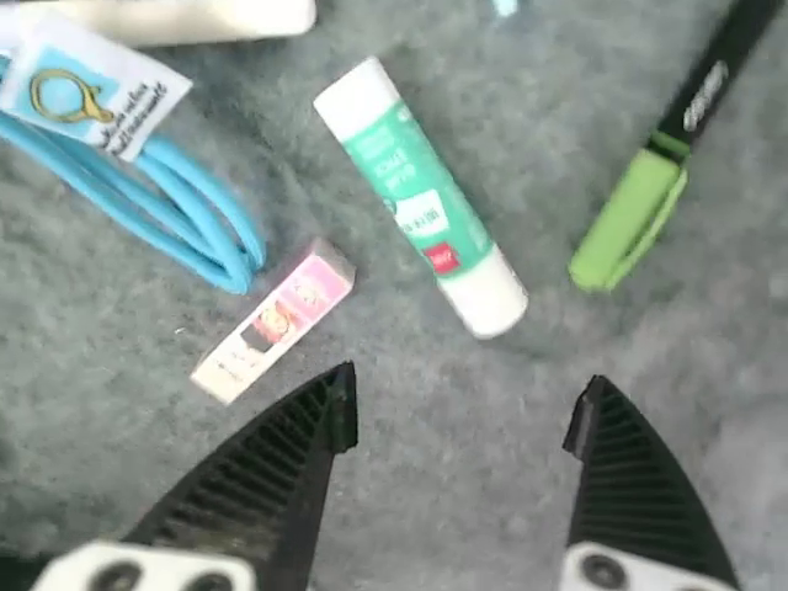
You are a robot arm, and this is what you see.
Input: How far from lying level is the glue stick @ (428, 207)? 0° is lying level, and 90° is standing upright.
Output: 2°.
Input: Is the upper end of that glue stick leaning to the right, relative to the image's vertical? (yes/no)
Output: No.
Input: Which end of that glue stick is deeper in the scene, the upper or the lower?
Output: Lower.
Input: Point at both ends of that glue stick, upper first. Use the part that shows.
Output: (342, 76) and (509, 329)
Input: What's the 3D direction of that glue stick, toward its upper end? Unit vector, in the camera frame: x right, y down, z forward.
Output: (-0.56, -0.75, -0.36)
